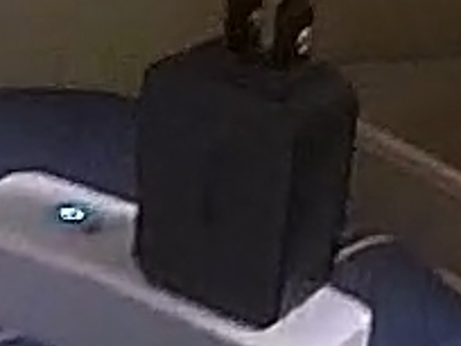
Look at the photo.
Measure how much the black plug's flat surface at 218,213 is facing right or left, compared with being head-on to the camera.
26° left
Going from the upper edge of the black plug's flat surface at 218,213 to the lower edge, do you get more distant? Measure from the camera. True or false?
true
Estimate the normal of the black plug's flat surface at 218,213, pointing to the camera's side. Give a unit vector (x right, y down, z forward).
x=-0.40, y=0.31, z=-0.86
